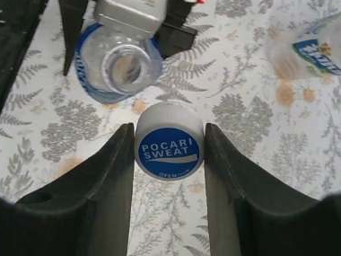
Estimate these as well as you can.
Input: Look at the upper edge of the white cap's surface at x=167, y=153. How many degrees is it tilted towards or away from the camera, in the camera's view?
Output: 32° towards.
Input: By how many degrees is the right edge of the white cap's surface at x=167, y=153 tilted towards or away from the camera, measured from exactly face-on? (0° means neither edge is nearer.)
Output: 0°.
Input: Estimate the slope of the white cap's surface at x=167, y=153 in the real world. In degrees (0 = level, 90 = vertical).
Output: 27°.
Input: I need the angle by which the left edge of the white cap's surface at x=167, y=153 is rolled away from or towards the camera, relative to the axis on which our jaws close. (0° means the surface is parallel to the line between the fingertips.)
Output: 1° towards.
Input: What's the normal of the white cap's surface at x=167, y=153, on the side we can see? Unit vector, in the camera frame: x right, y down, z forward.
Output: (0.00, 0.48, -0.88)
